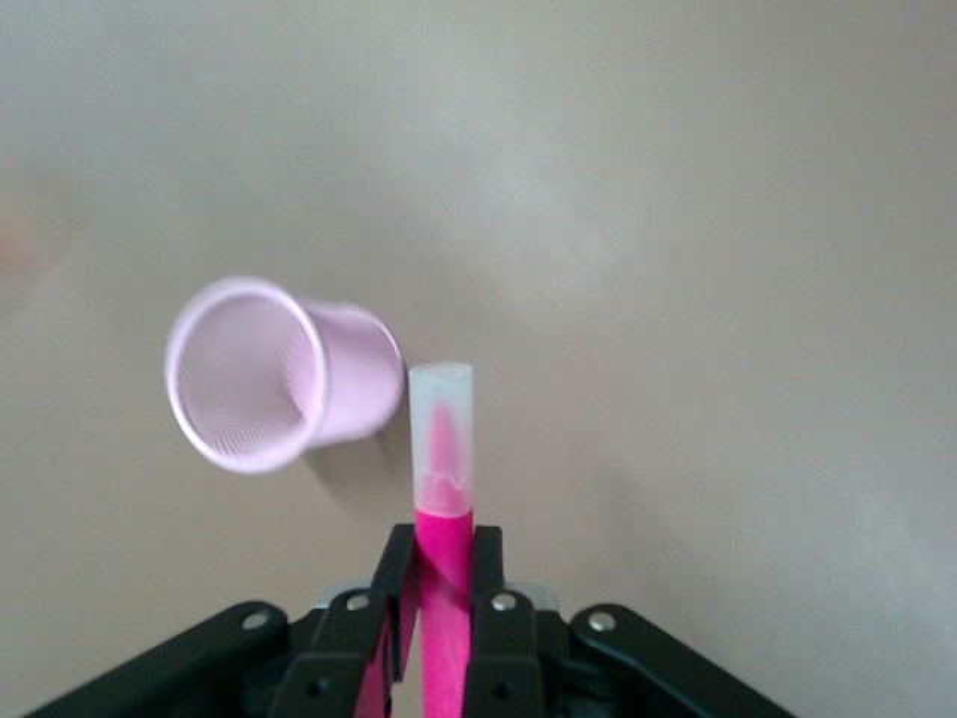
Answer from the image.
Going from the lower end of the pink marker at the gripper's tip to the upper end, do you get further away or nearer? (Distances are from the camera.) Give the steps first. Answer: Ends: upper (444, 362); lower (445, 717)
Axis, lower to upper (right, down, forward): (0.01, -0.98, -0.19)
Result: Nearer
